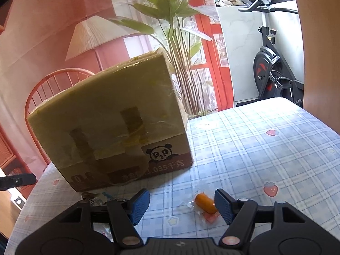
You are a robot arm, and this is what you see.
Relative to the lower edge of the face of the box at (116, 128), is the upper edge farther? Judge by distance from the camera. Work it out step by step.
Normal (right, down, forward): [0.04, 0.45, -0.89]
Result: no

